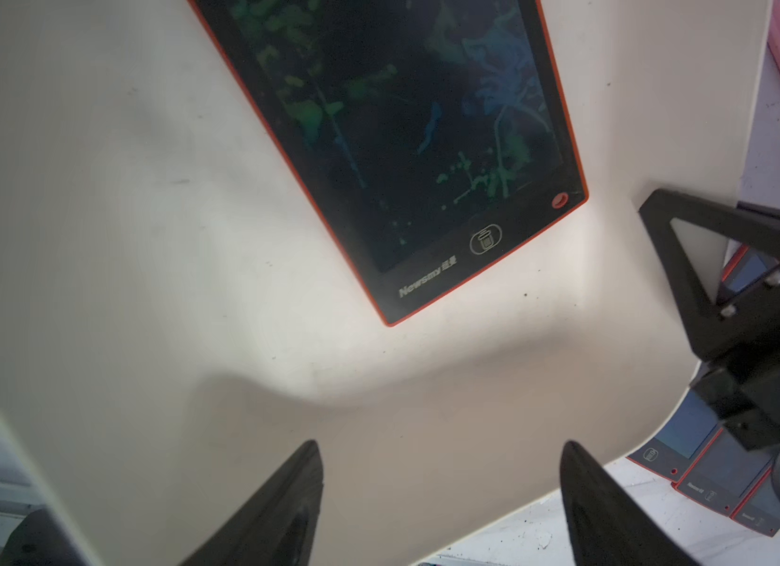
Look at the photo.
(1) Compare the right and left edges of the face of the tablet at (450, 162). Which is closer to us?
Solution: The left edge.
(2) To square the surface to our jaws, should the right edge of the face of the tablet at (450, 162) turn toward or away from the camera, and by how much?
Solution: Turn it toward the camera by 19 degrees.
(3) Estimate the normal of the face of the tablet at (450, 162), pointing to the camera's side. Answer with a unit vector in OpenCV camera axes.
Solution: (0.17, 0.35, -0.92)
